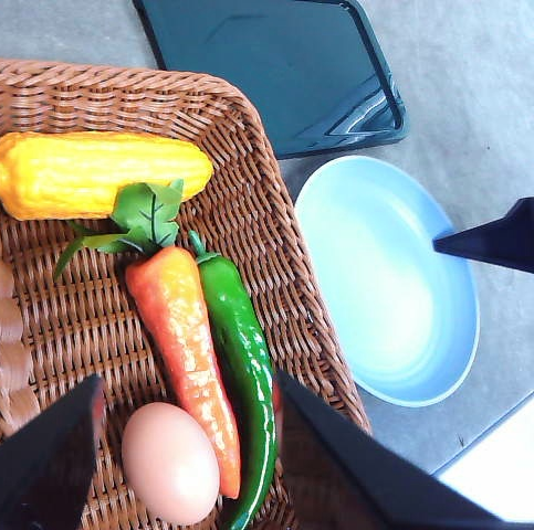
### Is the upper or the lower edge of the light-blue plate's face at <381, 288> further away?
Upper

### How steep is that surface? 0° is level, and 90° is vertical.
0 degrees

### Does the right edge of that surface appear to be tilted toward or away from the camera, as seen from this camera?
Away

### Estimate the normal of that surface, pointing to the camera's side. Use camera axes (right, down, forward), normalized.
(0.60, -0.28, -0.75)

